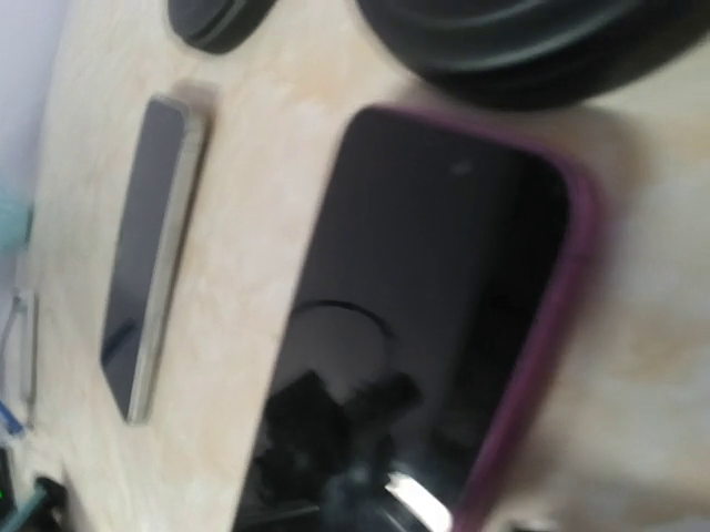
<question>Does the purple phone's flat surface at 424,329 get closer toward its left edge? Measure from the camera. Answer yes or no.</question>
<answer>no</answer>
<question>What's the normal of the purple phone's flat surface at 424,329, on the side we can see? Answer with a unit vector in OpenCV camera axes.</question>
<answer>(-0.78, -0.11, -0.62)</answer>
